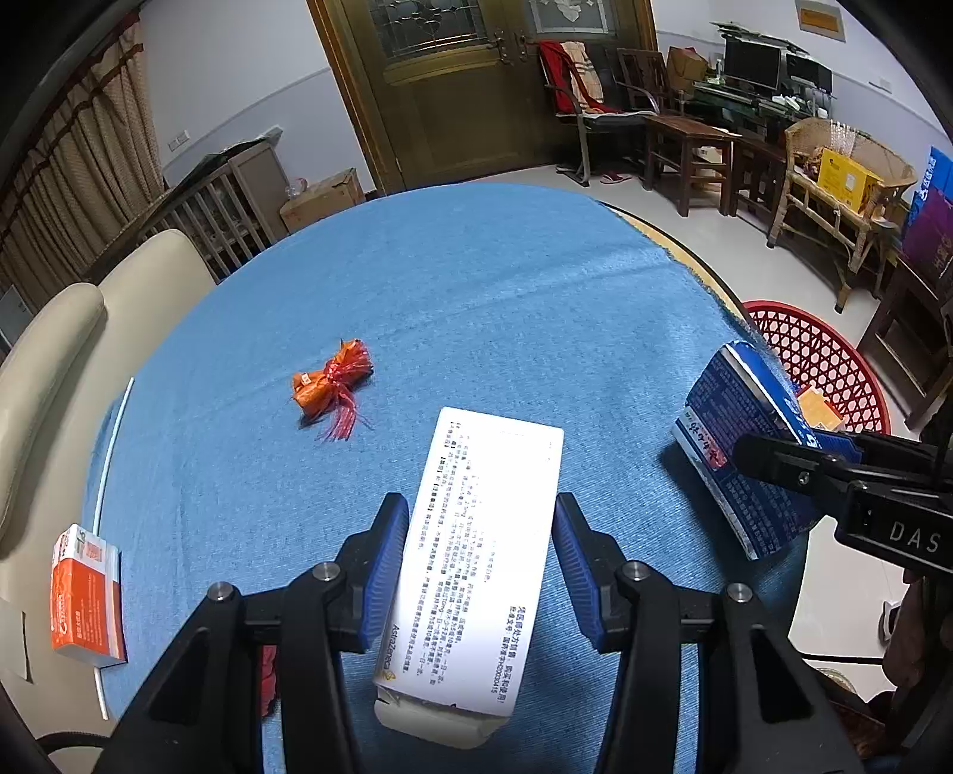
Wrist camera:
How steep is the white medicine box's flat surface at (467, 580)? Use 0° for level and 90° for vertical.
11°

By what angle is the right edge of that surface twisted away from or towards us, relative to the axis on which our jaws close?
towards us by 2°

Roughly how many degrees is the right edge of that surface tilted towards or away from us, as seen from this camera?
towards us by 3°

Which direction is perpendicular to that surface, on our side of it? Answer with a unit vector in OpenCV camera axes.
[-0.03, -0.61, -0.79]

